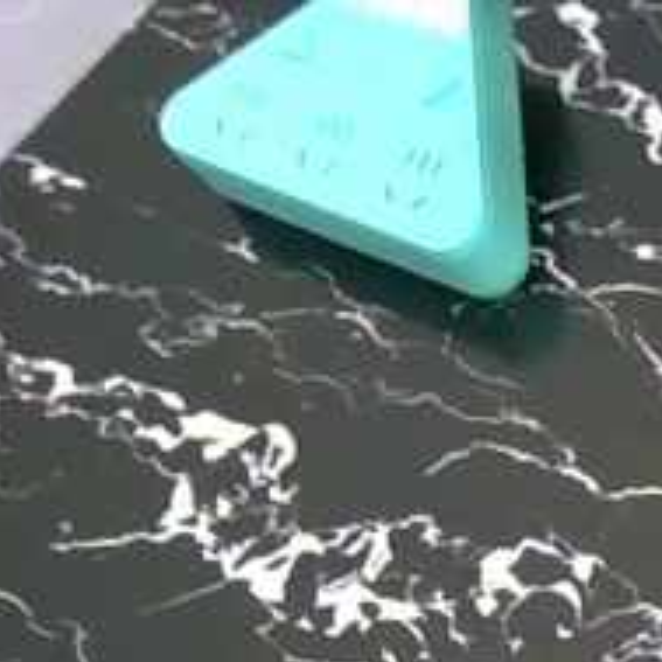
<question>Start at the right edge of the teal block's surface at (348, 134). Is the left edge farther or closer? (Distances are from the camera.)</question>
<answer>Farther.</answer>
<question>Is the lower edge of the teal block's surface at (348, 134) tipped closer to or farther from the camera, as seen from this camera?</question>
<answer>Closer.</answer>
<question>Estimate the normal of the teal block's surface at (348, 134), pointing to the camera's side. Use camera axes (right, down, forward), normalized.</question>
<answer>(-0.58, -0.45, -0.68)</answer>
